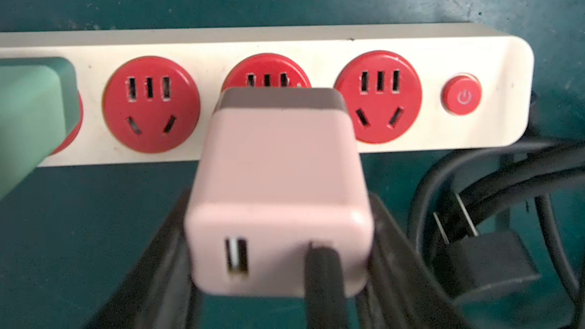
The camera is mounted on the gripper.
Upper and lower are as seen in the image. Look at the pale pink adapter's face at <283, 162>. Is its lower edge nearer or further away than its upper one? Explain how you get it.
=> Normal (right, down, forward): [0.04, -0.66, -0.75]
Result: nearer
